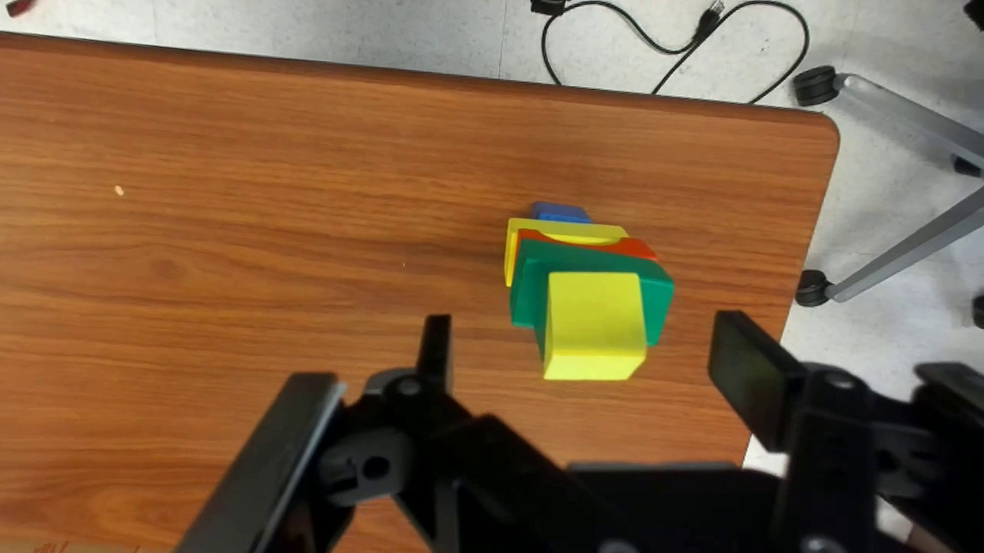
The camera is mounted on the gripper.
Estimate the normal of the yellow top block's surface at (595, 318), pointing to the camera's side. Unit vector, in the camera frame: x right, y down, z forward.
[0.03, -0.48, -0.88]
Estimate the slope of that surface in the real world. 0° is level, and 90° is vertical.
48 degrees
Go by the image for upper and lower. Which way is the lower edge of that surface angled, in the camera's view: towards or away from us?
towards
